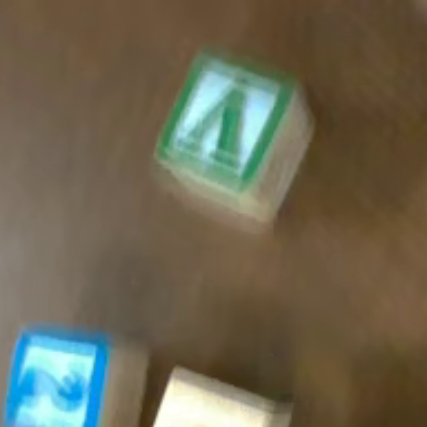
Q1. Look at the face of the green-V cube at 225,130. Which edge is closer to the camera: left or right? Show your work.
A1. Normal (right, down, forward): x=-0.28, y=-0.27, z=-0.92
Result: the right edge

